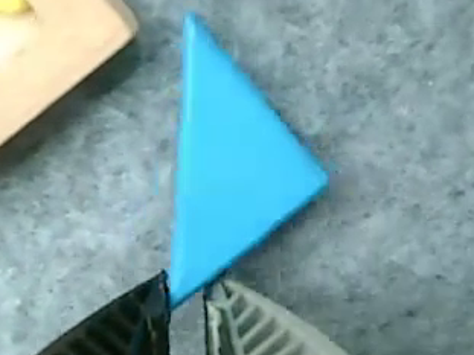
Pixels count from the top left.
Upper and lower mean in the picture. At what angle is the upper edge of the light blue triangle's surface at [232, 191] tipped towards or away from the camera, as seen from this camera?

towards by 20°

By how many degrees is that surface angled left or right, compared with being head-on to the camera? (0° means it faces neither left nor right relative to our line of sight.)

right by 1°

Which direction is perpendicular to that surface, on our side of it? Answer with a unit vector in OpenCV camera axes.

x=0.03, y=0.32, z=-0.95

